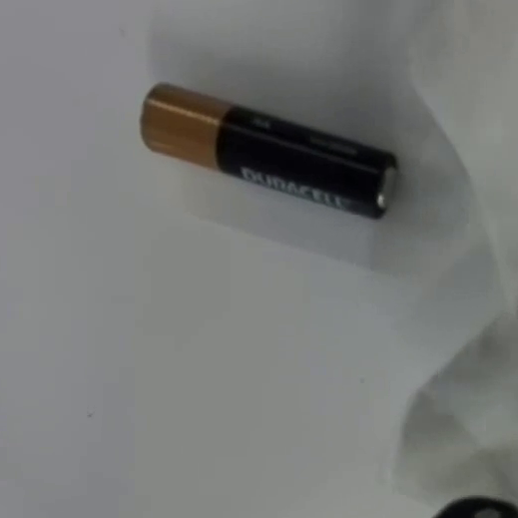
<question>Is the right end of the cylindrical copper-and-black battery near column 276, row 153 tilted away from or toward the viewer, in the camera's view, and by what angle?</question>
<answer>toward by 21°</answer>
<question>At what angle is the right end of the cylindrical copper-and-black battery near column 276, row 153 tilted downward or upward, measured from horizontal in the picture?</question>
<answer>down by 18°</answer>
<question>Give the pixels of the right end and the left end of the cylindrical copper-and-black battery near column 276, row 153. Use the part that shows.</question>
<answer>column 392, row 191 and column 142, row 110</answer>
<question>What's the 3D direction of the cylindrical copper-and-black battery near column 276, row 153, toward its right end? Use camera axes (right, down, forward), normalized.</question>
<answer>(0.90, 0.28, -0.34)</answer>
